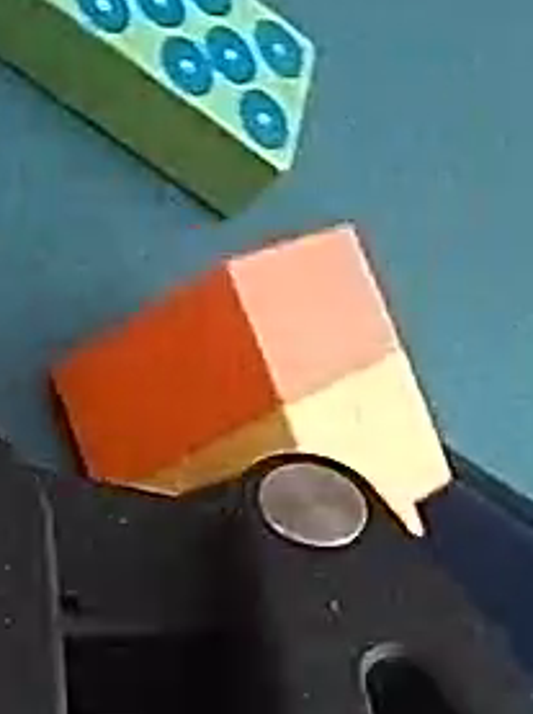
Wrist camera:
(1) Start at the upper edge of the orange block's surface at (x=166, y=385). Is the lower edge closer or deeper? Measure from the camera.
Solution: deeper
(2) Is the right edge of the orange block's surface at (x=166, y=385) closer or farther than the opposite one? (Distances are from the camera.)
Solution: closer
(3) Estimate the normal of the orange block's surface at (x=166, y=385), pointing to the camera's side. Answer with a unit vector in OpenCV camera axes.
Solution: [-0.68, 0.12, -0.73]
